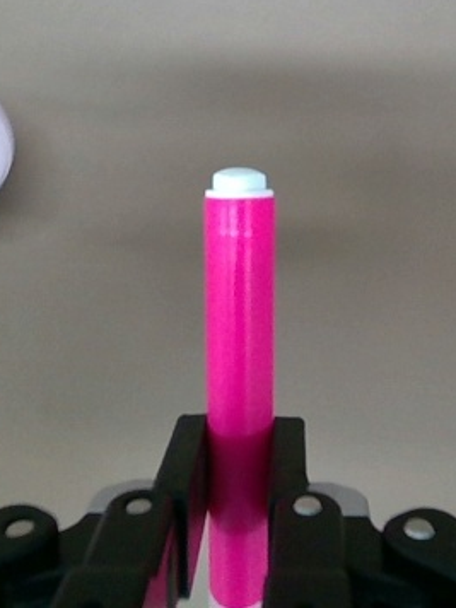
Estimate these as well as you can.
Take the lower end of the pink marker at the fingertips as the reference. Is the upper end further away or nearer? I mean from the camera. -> nearer
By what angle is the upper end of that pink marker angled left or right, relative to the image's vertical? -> right by 1°
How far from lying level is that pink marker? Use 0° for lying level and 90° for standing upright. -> 12°
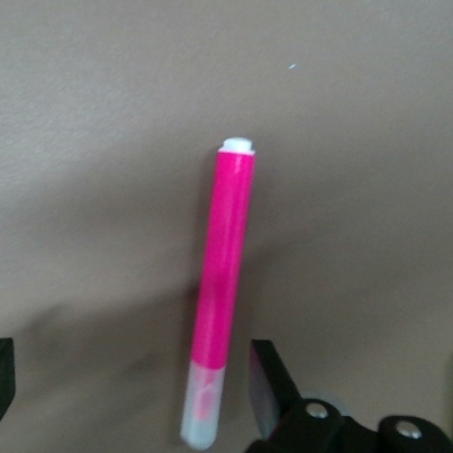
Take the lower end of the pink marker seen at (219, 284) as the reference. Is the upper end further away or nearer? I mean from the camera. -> nearer
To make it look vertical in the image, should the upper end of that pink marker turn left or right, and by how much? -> turn it left by 8°
